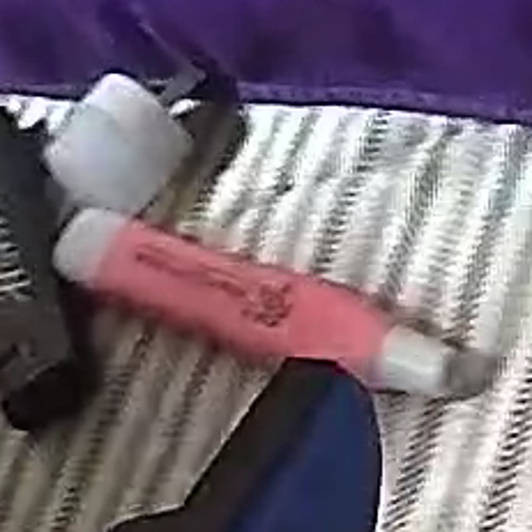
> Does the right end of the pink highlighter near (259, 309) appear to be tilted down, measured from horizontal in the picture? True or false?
True.
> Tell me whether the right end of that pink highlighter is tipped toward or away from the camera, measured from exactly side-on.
Toward.
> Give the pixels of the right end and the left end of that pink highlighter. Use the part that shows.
(463, 373) and (58, 238)
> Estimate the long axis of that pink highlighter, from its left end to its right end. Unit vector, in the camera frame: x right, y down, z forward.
(0.78, 0.23, -0.58)
